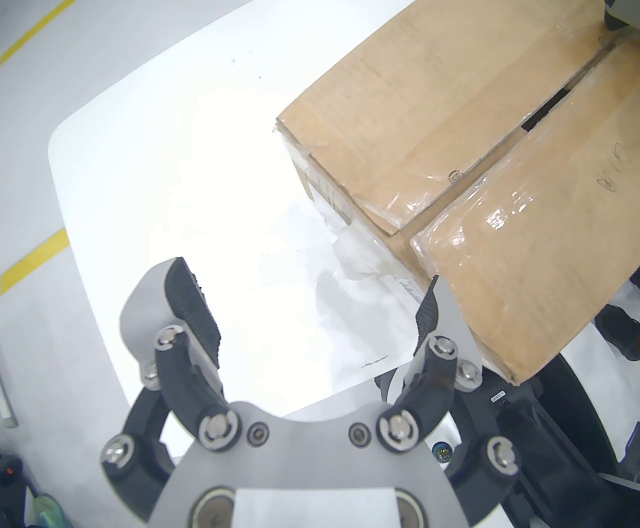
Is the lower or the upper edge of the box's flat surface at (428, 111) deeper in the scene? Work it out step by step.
Normal (right, down, forward): x=-0.08, y=-0.07, z=-0.99
Result: The upper edge
